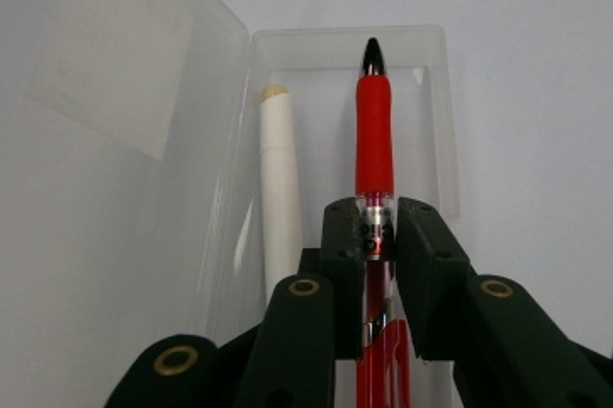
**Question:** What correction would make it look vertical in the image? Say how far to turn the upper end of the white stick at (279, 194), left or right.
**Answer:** Turn it 3° right.

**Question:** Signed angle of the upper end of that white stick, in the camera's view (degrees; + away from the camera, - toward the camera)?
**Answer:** 22

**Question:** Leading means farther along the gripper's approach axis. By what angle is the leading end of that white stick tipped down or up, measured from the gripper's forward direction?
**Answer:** 54° up.

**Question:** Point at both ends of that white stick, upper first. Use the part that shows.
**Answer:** (274, 85) and (285, 300)

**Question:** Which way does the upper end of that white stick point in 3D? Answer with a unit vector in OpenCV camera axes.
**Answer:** [-0.07, -0.94, 0.32]

